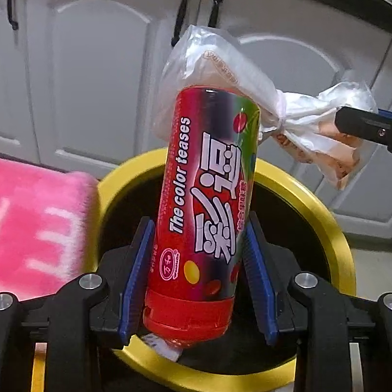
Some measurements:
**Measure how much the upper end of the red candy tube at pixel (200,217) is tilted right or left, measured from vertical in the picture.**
6 degrees right

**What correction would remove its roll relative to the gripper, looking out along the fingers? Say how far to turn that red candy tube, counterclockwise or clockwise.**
turn it 6 degrees counterclockwise

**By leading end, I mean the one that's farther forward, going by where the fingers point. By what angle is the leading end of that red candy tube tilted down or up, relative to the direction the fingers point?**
68 degrees up

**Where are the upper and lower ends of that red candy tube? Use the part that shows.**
(214,86) and (185,347)

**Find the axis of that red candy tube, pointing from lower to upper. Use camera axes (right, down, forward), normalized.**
x=0.11, y=-0.99, z=-0.02

